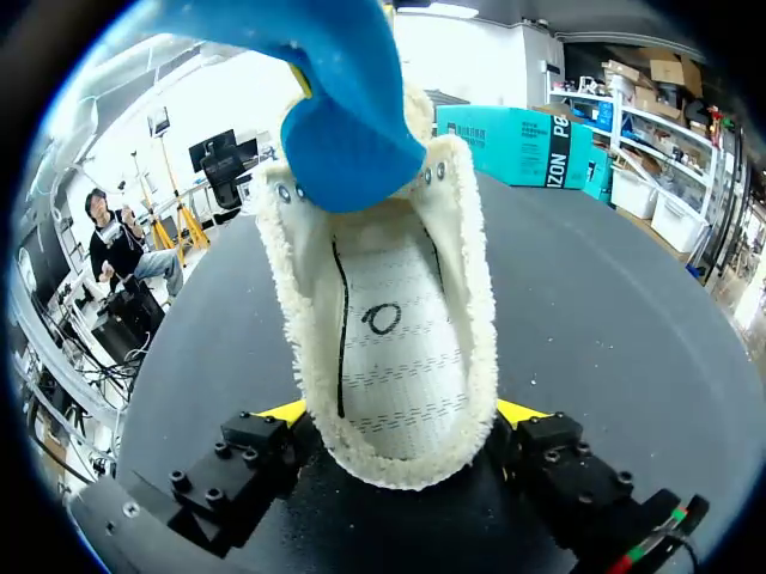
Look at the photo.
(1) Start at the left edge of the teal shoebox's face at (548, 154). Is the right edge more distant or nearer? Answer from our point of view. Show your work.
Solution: Normal (right, down, forward): [0.17, 0.61, -0.78]
Result: more distant
